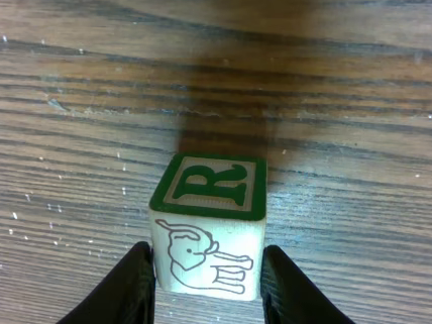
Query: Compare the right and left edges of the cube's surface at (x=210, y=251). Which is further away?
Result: left
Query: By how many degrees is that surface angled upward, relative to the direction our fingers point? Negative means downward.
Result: -1
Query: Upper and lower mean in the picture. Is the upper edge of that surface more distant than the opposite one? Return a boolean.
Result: false
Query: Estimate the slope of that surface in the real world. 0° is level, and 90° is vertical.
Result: 3°
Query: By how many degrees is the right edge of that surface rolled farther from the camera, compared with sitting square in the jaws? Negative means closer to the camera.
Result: -7
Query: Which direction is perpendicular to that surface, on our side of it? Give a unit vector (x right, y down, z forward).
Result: [-0.13, 0.48, -0.87]
